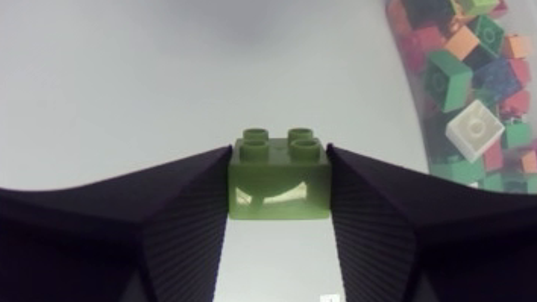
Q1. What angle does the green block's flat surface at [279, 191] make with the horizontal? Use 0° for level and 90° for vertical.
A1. 20°

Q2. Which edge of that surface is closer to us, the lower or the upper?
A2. the upper edge

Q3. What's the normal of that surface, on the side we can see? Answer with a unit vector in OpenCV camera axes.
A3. [-0.02, 0.31, -0.95]

